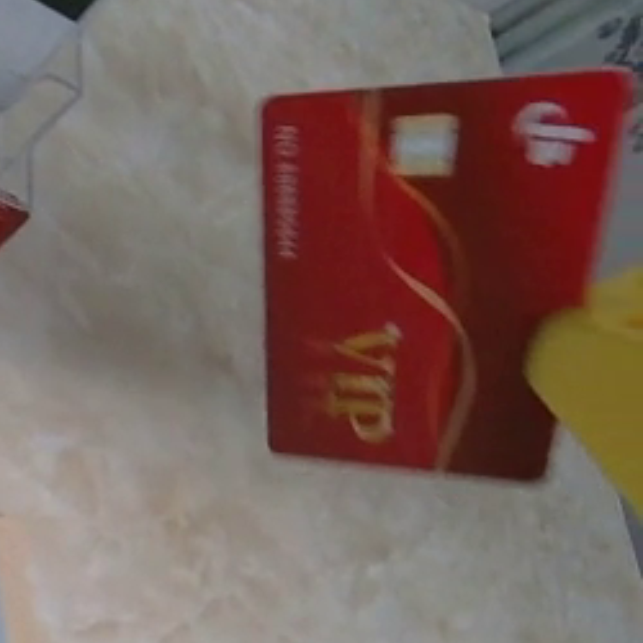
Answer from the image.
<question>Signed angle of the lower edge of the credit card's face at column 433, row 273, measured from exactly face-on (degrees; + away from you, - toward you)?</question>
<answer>26</answer>
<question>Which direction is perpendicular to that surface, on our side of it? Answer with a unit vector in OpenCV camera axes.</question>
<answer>[-0.17, 0.47, -0.87]</answer>
